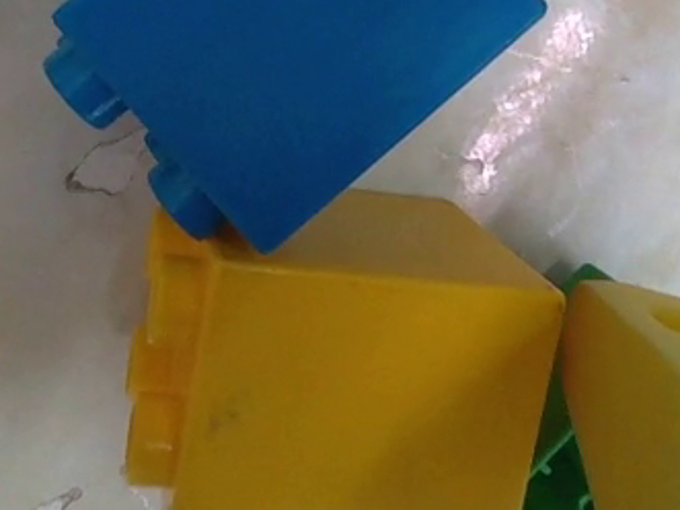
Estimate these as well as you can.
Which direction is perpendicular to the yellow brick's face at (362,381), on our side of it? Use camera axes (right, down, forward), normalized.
(0.24, 0.38, -0.89)

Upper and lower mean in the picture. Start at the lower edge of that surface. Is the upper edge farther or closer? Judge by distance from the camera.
closer

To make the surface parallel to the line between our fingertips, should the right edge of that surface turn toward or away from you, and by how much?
turn it 10° toward me

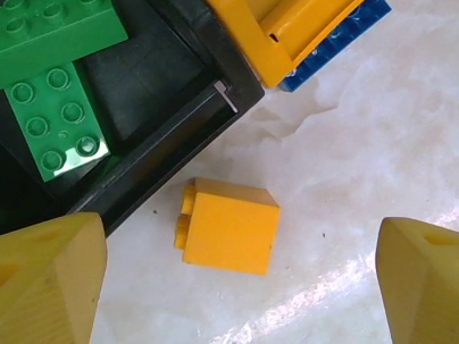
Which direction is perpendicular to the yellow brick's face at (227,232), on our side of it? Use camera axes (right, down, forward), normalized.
(0.10, 0.19, -0.98)

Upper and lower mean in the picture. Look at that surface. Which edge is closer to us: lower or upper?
upper

